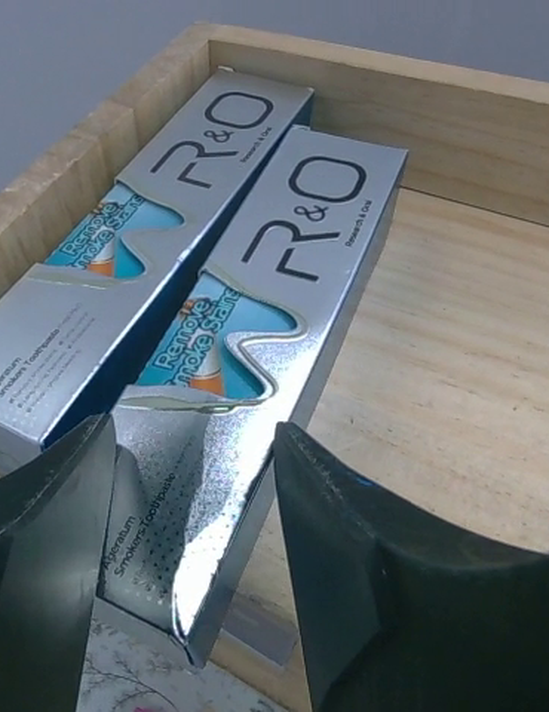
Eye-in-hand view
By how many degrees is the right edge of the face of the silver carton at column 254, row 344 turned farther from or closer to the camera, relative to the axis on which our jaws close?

closer to the camera by 4 degrees

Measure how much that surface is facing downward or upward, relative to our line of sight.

upward by 37 degrees

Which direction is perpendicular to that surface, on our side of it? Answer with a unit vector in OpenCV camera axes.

x=0.03, y=-0.59, z=-0.80

